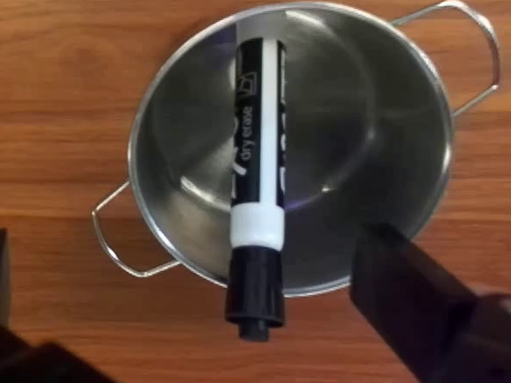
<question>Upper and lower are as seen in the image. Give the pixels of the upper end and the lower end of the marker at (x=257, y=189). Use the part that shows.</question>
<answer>(x=260, y=37) and (x=255, y=341)</answer>
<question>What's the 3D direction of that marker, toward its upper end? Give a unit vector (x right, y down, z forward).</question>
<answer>(0.02, -0.93, 0.37)</answer>
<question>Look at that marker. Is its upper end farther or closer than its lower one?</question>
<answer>Farther.</answer>
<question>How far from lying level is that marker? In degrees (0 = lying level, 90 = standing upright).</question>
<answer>38°.</answer>
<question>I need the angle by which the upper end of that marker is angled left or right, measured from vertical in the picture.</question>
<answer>Right by 1°.</answer>
